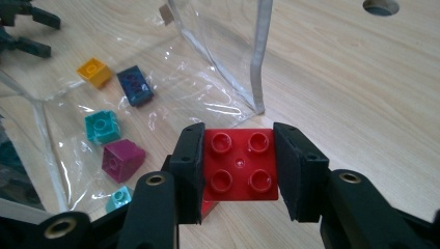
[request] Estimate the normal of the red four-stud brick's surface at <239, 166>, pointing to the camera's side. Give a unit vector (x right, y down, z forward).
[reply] [-0.02, -0.31, -0.95]
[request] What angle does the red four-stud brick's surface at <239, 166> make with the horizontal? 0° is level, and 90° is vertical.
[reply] 13 degrees.
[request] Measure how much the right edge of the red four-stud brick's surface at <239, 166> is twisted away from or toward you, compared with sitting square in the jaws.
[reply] Toward by 2 degrees.
